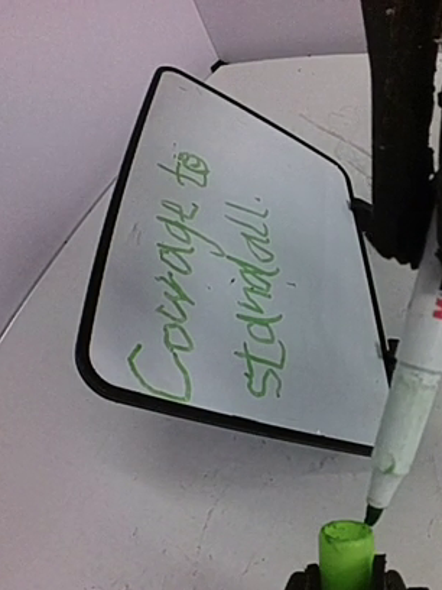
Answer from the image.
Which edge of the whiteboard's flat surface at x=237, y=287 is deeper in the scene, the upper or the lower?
The upper edge.

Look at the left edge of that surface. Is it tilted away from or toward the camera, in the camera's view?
Toward the camera.

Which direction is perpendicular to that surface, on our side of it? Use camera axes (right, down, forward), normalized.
x=0.52, y=-0.53, z=-0.67

